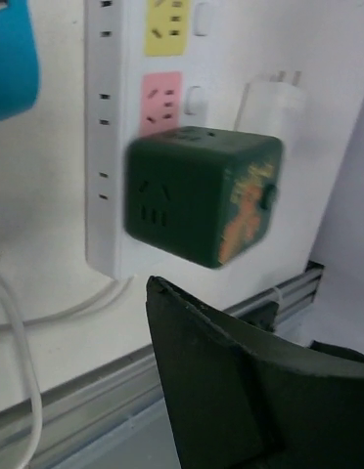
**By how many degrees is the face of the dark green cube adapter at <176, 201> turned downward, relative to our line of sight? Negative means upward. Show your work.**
Normal (right, down, forward): x=-0.56, y=0.30, z=-0.77
Result: 17

